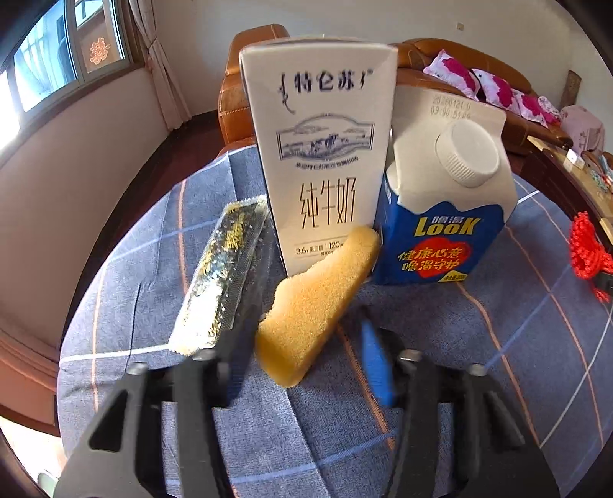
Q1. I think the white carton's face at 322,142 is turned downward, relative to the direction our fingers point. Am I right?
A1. yes

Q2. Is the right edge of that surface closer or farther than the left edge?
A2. farther

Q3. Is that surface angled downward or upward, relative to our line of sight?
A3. downward

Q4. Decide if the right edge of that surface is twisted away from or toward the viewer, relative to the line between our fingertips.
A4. away from the viewer

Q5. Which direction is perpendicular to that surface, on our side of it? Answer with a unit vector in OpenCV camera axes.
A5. x=0.15, y=0.76, z=-0.63

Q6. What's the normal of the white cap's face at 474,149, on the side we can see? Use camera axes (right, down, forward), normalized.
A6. x=-0.15, y=-0.08, z=-0.98

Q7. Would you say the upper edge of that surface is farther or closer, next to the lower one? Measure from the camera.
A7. farther

